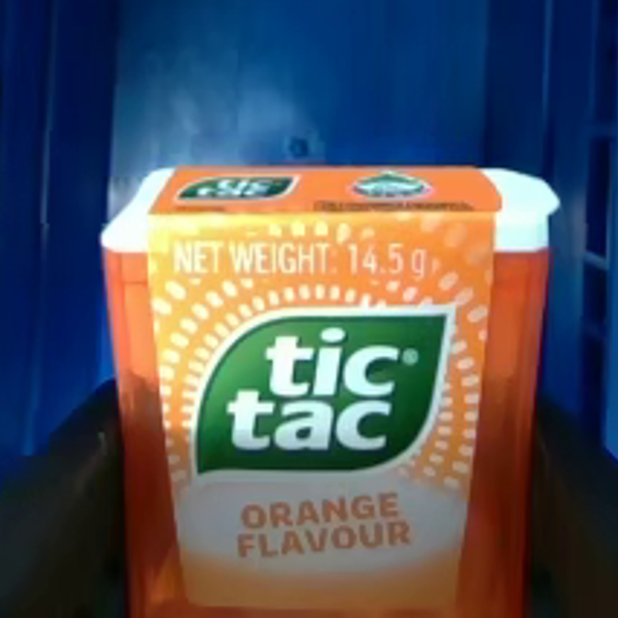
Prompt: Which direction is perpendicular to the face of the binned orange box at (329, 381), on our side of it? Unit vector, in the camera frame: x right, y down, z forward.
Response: [-0.03, 0.37, -0.93]

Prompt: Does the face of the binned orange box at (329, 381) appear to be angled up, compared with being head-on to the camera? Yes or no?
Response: No

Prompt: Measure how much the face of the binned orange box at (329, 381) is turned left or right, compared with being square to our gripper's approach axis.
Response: Right by 2°

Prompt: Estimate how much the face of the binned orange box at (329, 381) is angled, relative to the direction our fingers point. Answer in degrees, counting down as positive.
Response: -17

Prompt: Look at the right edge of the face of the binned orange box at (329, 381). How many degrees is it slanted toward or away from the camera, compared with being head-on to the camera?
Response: 0°

